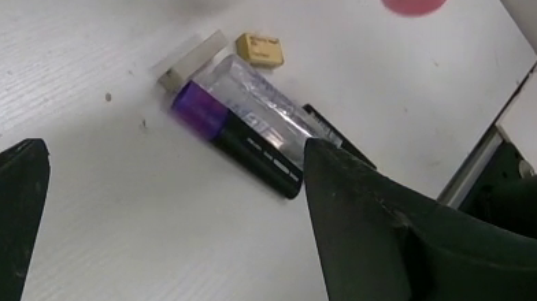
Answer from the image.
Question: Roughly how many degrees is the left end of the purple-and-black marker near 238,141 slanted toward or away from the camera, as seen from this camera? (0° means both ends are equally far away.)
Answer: 21 deg toward

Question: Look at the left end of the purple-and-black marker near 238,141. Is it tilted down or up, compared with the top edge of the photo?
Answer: Up

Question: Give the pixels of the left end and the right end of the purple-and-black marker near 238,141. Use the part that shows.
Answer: 177,94 and 300,189

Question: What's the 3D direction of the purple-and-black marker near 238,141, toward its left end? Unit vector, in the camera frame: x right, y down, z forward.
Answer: (-0.72, -0.56, -0.40)

